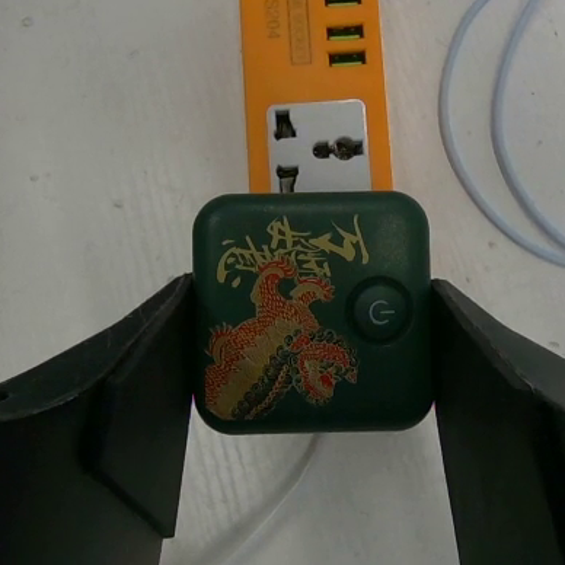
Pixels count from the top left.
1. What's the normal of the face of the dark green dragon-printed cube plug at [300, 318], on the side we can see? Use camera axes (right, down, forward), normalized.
[-0.06, -0.01, -1.00]
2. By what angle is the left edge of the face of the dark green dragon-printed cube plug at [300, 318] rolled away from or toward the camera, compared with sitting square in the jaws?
0 degrees
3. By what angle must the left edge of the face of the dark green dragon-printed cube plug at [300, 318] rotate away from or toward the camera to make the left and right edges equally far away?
turn it toward the camera by 2 degrees
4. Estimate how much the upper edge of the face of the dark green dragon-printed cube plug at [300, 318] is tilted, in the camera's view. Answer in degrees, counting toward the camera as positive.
3
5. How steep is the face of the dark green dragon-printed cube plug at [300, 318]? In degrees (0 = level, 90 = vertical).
2 degrees
